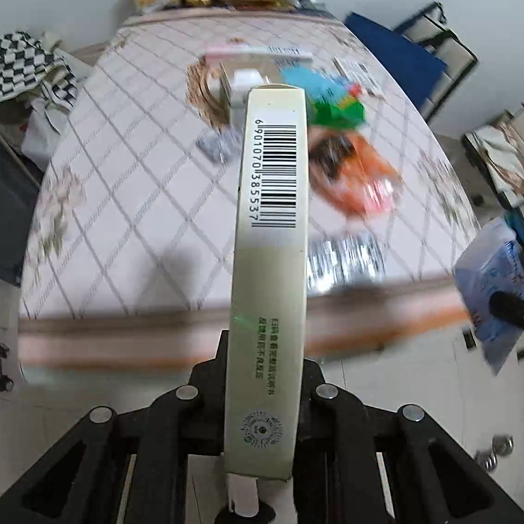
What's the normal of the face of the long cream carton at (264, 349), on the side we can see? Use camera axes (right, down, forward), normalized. [-0.09, -0.19, -0.98]
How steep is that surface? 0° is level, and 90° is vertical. 15°
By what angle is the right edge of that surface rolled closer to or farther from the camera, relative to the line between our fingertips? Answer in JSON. {"direction": "closer", "degrees": 7}
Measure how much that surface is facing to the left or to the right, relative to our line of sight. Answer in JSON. {"direction": "left", "degrees": 5}
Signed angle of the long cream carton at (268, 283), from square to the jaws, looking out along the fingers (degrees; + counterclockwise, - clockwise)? -3
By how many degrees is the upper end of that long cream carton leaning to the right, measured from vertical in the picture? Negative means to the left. 2
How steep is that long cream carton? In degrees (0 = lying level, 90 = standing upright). 10°
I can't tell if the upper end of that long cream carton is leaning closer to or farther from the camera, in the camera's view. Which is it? farther
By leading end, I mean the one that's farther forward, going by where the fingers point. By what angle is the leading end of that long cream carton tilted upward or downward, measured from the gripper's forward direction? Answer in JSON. {"direction": "up", "degrees": 64}
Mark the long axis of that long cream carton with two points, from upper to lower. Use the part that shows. (274, 84) and (257, 480)
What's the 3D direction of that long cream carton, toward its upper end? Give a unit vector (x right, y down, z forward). [0.04, -0.98, 0.19]
